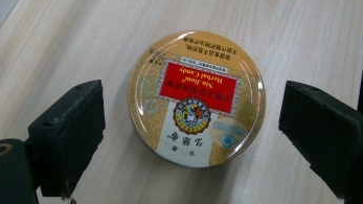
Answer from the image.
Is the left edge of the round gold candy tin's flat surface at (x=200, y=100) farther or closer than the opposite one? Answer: Closer
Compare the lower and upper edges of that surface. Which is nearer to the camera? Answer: Lower
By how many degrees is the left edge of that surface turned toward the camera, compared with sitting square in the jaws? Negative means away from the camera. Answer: 2
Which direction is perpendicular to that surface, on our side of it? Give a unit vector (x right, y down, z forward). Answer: [0.07, -0.17, -0.98]
